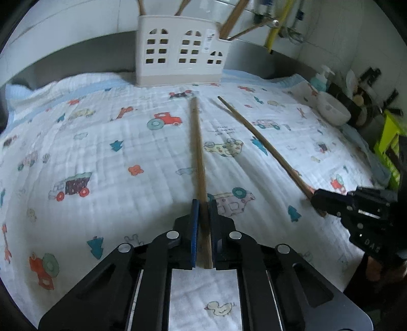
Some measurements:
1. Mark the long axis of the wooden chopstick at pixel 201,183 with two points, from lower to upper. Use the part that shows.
208,268 and 195,96
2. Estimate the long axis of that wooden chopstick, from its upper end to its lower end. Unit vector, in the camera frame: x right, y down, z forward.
x=0.07, y=0.78, z=-0.62
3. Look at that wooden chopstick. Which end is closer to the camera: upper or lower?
The lower end
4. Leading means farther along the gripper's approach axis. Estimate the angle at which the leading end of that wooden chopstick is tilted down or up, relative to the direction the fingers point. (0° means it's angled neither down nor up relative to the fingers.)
36° up
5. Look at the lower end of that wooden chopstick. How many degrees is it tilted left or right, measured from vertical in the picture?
4° right
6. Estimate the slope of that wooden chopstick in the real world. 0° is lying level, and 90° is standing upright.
0°
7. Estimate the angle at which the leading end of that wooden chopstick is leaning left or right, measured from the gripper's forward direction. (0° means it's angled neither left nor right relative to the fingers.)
5° left
